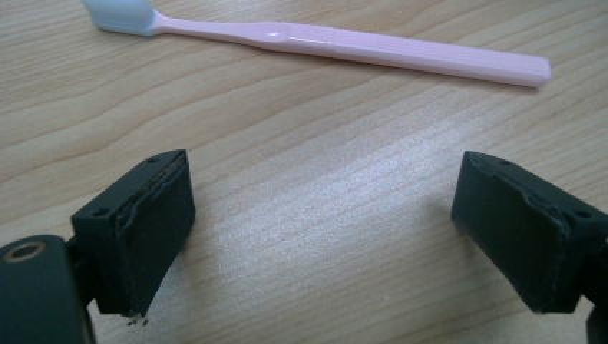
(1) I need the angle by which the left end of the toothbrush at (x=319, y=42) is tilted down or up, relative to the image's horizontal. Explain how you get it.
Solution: Ends: left (x=84, y=15); right (x=552, y=70)
Result: 7 degrees up
